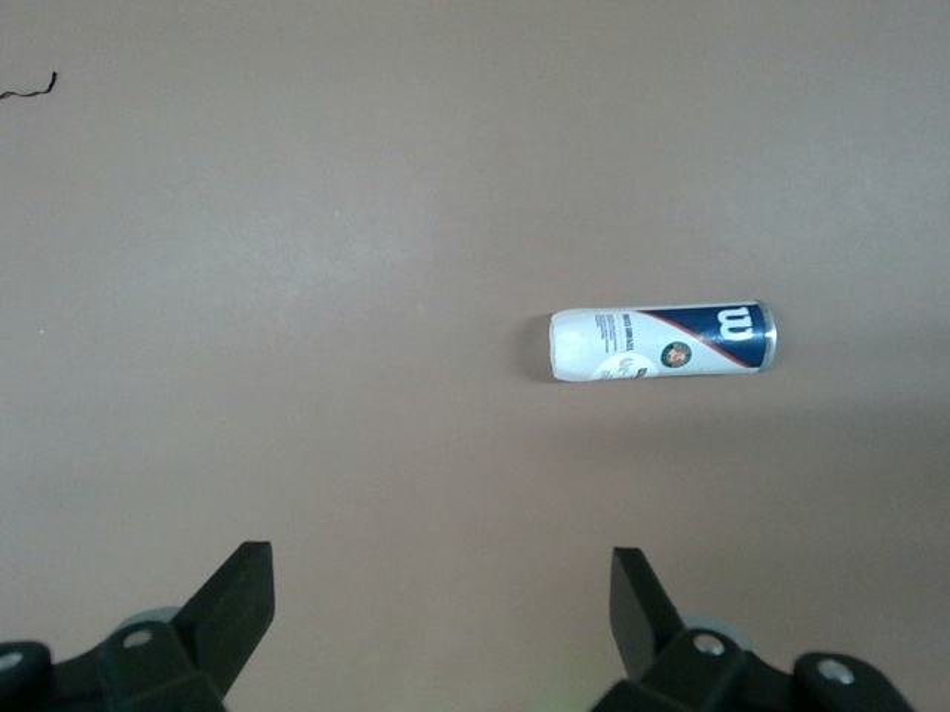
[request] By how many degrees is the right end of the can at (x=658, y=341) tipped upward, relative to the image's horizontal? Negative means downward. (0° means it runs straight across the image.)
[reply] 2
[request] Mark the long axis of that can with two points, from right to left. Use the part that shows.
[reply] (x=777, y=337) and (x=550, y=345)
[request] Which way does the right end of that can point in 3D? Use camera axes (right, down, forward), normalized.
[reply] (1.00, -0.03, -0.06)
